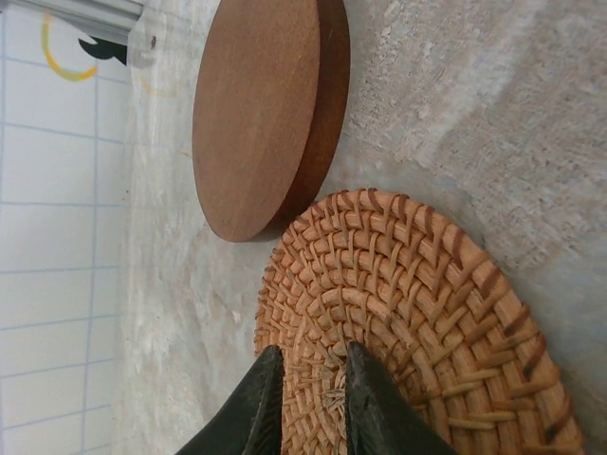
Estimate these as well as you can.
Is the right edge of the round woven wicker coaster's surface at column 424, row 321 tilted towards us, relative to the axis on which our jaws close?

yes

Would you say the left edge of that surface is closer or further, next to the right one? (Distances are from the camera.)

further

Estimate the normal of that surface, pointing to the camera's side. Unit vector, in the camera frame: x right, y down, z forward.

x=-0.82, y=-0.01, z=-0.57

